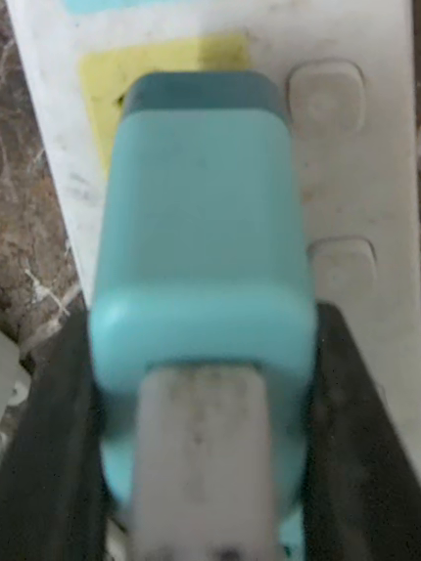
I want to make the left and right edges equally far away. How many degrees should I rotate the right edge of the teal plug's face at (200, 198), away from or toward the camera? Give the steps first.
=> Normal (right, down, forward): [-0.03, -0.63, -0.77]
Result: turn it away from the camera by 3°
